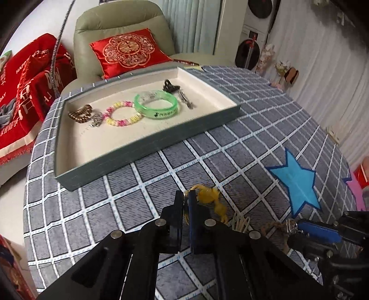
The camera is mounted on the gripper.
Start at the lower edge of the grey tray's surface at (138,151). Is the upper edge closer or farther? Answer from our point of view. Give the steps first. Normal (right, down, forward): x=0.54, y=0.69, z=-0.48
Result: Closer.
